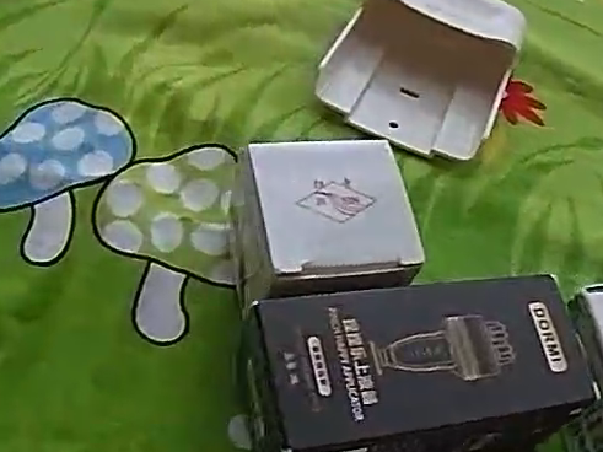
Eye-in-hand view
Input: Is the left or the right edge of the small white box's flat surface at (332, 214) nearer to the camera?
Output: left
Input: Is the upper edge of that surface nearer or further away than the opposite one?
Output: further away
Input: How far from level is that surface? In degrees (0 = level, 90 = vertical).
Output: 5 degrees
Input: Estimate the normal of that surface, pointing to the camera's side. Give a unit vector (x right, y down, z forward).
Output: (0.22, -0.50, -0.83)
